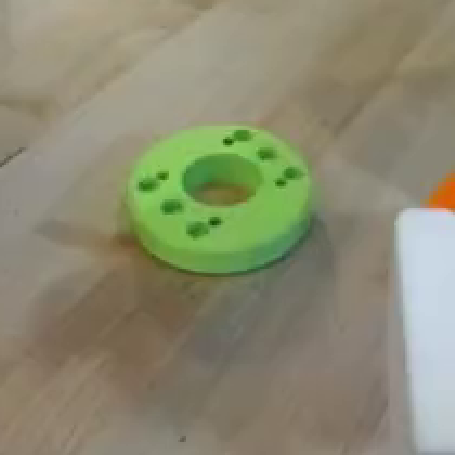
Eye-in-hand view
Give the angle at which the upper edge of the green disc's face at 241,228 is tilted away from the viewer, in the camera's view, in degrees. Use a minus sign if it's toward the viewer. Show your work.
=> Normal (right, down, forward): (-0.01, -0.68, -0.73)
Result: 43
